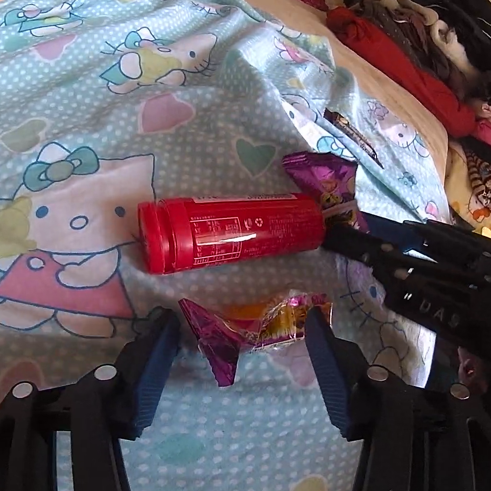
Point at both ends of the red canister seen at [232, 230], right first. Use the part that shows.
[324, 221] and [140, 239]
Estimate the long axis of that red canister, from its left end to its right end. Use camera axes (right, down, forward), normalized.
x=0.86, y=-0.11, z=0.51
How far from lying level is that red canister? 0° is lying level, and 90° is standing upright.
0 deg
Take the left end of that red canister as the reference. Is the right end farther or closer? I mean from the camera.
farther
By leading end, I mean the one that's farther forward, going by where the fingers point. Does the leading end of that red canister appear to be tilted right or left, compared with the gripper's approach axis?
right
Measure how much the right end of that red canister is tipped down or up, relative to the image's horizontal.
6 deg up
